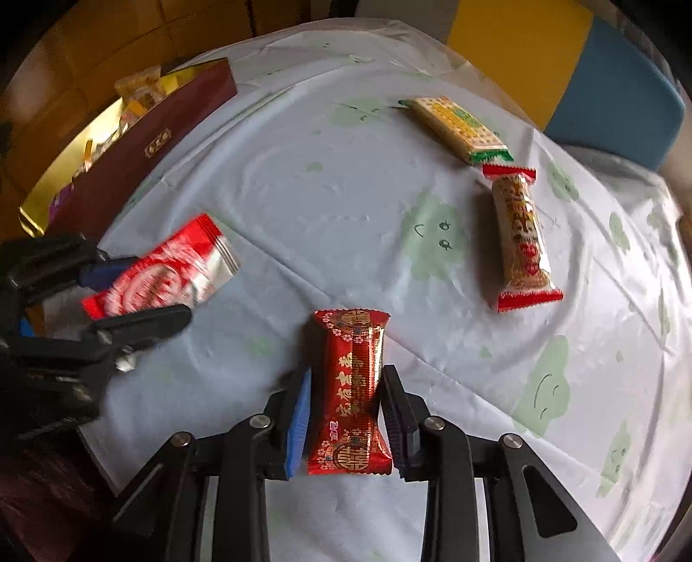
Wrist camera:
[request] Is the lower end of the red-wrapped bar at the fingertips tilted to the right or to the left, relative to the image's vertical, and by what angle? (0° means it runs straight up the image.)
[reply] 3 degrees left
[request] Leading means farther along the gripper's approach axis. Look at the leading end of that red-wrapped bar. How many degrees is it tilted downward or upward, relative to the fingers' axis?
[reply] 55 degrees up
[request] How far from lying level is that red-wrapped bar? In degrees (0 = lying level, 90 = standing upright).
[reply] 0 degrees
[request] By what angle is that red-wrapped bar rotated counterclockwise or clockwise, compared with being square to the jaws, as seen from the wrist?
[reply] 4 degrees CW
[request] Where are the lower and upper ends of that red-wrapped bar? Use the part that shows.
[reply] column 347, row 476 and column 357, row 309
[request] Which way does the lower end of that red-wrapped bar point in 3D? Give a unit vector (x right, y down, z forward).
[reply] x=-0.06, y=0.91, z=-0.41
